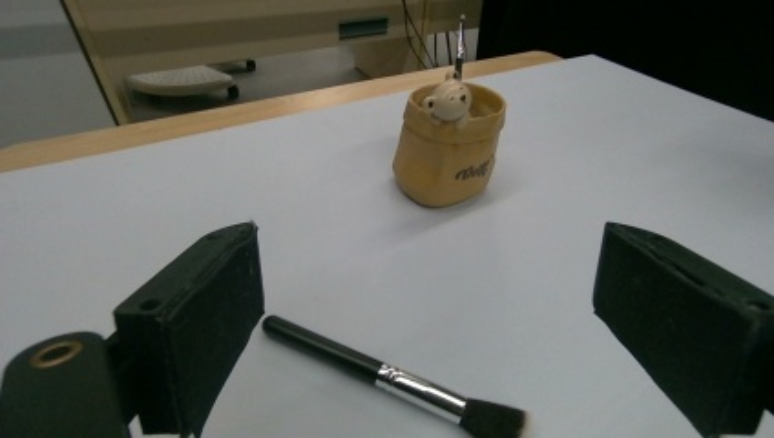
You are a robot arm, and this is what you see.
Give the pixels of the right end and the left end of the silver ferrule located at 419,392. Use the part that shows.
463,412 and 377,373
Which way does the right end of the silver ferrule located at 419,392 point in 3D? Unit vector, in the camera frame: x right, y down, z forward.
x=0.91, y=0.30, z=-0.29
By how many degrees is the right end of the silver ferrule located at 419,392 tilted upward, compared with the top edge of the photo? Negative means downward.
-24
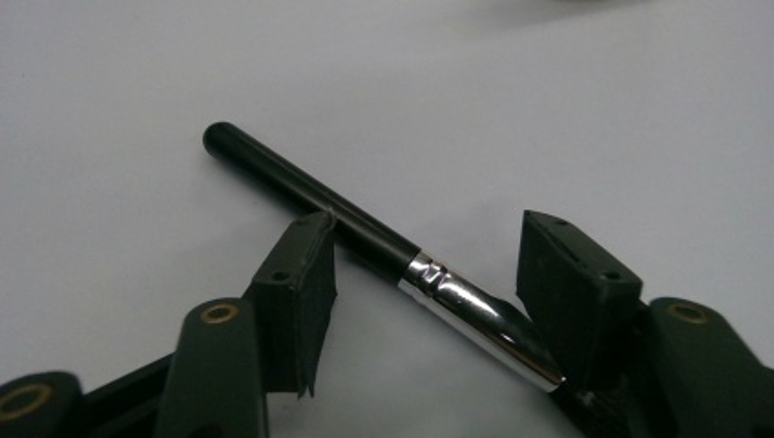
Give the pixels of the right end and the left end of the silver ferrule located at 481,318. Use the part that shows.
563,379 and 409,264
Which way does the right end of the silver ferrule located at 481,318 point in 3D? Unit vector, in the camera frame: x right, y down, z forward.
x=0.79, y=0.57, z=-0.24
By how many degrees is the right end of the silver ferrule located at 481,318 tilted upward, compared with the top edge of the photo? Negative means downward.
-37
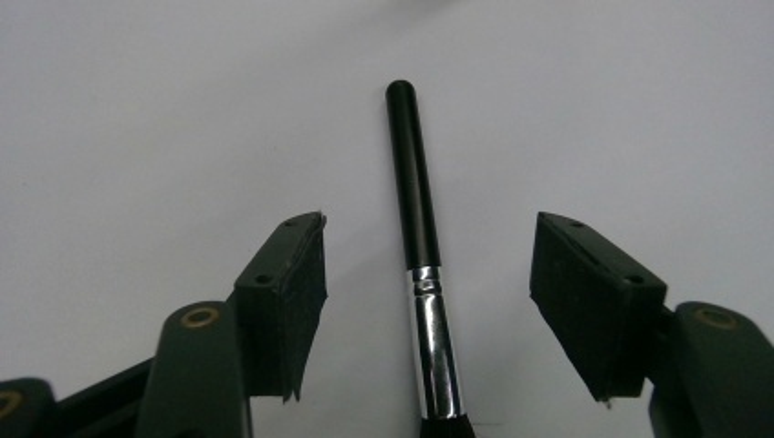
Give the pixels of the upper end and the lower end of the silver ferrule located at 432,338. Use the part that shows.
423,267 and 442,417
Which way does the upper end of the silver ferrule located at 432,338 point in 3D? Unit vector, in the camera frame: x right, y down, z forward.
x=-0.10, y=-0.96, z=0.27
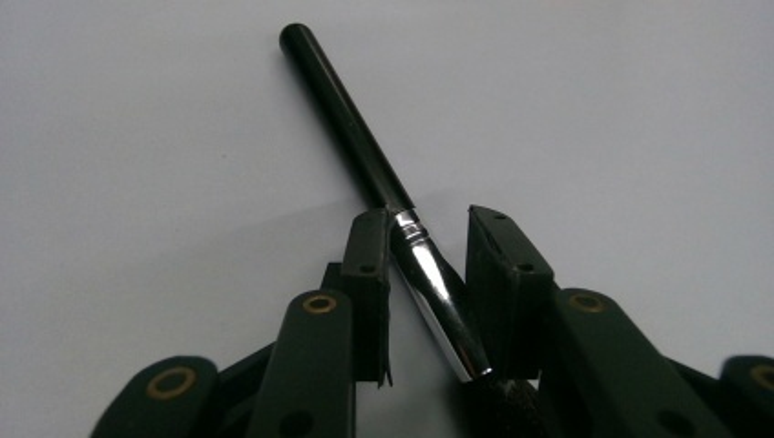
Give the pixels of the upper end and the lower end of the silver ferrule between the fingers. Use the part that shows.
398,213 and 477,378
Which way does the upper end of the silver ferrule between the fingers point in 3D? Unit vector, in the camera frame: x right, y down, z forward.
x=-0.41, y=-0.88, z=0.25
